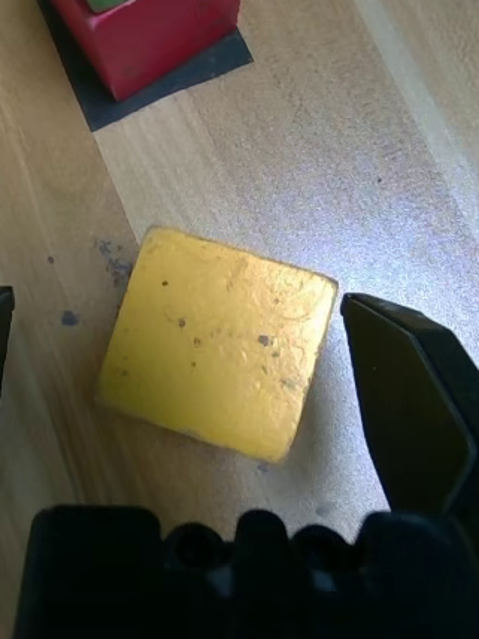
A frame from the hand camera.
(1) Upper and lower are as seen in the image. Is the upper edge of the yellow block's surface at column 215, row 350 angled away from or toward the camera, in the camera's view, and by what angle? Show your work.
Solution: Normal (right, down, forward): [0.01, -0.10, -1.00]
Result: 3° away
